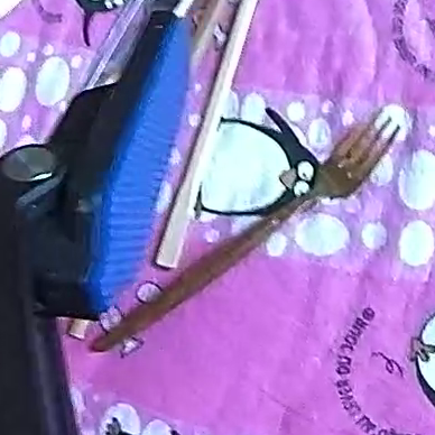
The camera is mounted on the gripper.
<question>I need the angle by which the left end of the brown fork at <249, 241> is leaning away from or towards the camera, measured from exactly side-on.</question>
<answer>Away by 3°.</answer>
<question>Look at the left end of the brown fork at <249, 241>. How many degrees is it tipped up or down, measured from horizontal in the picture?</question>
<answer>Down by 36°.</answer>
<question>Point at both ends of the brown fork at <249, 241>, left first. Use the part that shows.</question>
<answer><90, 347> and <401, 122></answer>
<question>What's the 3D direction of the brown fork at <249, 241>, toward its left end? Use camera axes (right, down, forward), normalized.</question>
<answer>x=-0.79, y=0.60, z=0.07</answer>
